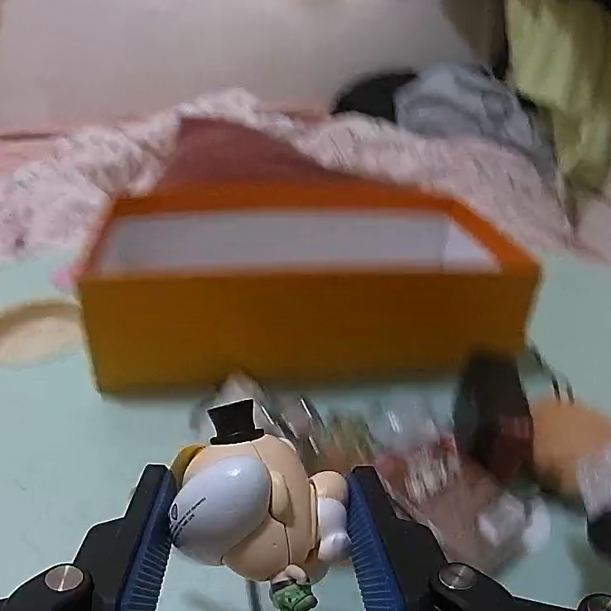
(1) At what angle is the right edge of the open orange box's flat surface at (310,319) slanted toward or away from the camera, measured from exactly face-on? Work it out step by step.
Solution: Normal (right, down, forward): [0.17, 0.51, -0.84]
Result: Away from the camera by 12 deg
